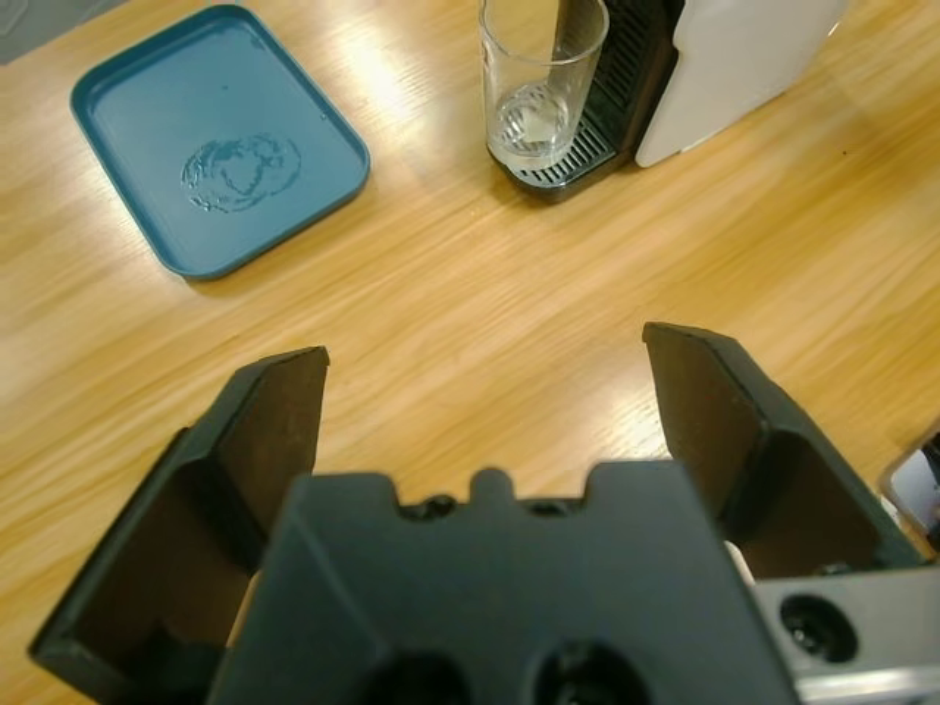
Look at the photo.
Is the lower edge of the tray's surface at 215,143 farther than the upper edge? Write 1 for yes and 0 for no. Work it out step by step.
Normal (right, down, forward): x=0.00, y=-0.31, z=-0.95
Result: 0

